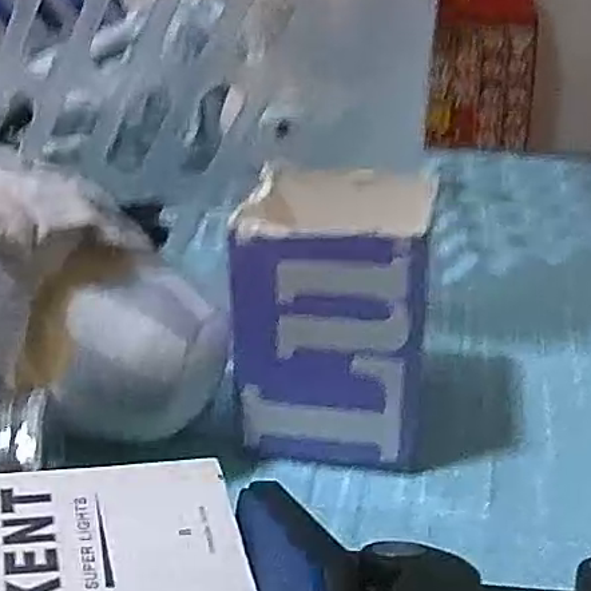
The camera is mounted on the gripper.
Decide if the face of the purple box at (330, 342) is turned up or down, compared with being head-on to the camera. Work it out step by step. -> Normal (right, down, forward): x=-0.17, y=0.46, z=-0.87
Result: down
